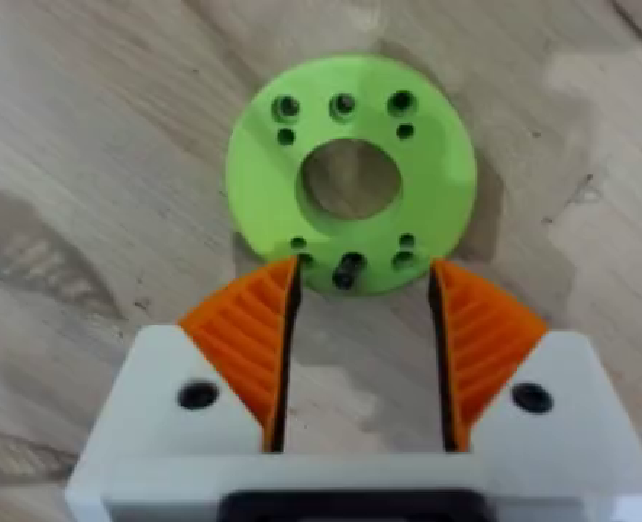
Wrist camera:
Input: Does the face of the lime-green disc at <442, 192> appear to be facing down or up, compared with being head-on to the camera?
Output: down
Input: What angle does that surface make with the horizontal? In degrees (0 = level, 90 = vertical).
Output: 1 degree
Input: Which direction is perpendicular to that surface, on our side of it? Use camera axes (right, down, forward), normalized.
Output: x=-0.10, y=0.46, z=-0.88
